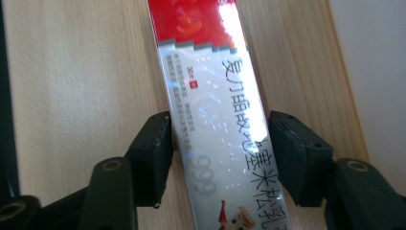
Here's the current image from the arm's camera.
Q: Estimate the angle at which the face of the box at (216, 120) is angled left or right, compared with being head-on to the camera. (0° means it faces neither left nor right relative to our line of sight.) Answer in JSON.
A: {"direction": "right", "degrees": 4}
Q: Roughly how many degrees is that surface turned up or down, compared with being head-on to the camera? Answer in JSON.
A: {"direction": "up", "degrees": 1}
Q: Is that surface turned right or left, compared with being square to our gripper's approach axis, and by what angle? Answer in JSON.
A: {"direction": "left", "degrees": 1}
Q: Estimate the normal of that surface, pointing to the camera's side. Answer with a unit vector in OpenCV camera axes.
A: [0.00, -0.04, -1.00]
